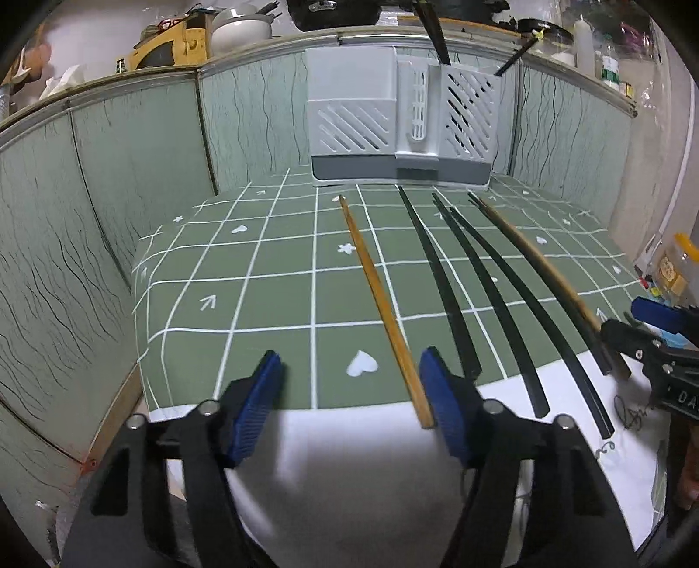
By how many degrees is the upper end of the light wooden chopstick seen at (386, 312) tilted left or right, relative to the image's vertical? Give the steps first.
Ends: upper (340, 195); lower (429, 430)
Result: 21° left.
